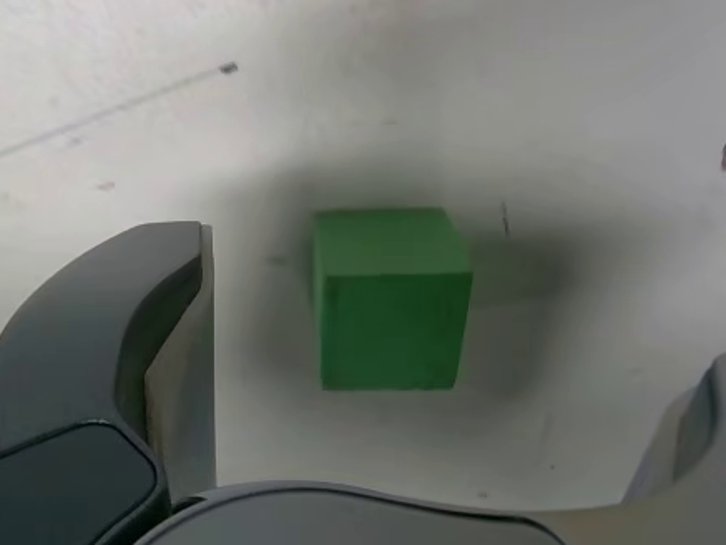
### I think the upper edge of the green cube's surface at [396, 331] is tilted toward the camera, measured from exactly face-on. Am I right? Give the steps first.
Normal (right, down, forward): x=0.12, y=0.44, z=-0.89
Result: Yes

